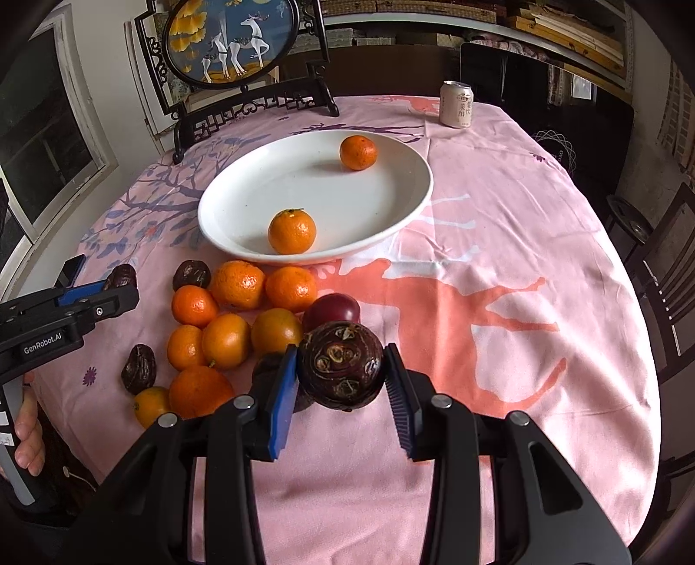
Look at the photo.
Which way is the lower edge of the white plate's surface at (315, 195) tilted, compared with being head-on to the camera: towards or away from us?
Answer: Towards us.
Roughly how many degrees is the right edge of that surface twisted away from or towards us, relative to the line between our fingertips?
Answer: Towards us by 5°.
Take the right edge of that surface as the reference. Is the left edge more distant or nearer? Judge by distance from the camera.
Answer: More distant.
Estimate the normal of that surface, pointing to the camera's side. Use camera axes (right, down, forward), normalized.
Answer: [-0.07, -0.59, -0.80]
